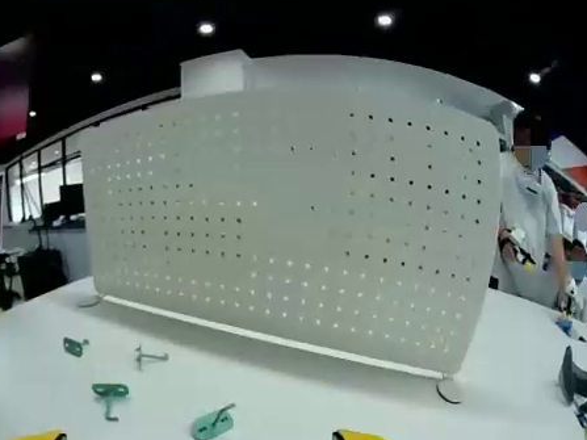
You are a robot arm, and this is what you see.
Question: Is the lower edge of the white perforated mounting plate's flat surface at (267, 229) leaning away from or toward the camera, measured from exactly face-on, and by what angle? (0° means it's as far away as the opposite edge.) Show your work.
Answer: Normal (right, down, forward): x=-0.20, y=0.08, z=-0.98
Result: away by 7 degrees

